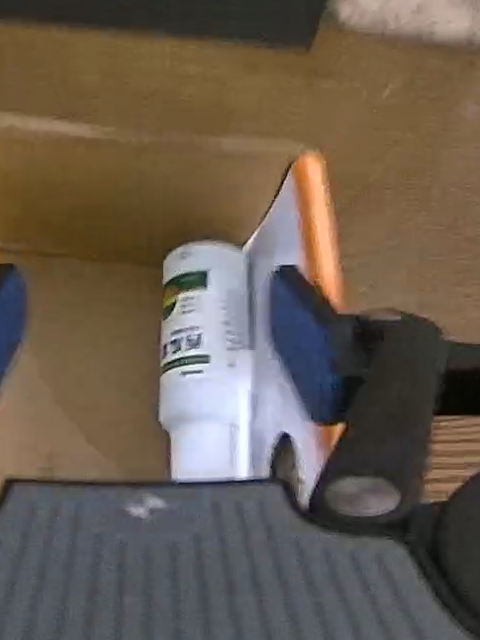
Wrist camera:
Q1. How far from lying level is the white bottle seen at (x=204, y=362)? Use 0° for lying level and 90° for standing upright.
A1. 4°.

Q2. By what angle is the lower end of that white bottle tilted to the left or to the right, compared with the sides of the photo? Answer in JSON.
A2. {"direction": "left", "degrees": 1}

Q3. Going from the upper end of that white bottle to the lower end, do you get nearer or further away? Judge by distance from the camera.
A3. Nearer.

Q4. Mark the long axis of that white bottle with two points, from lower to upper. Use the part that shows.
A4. (x=203, y=481) and (x=205, y=241)

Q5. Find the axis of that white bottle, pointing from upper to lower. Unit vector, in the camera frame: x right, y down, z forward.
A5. [0.02, 0.93, -0.38]

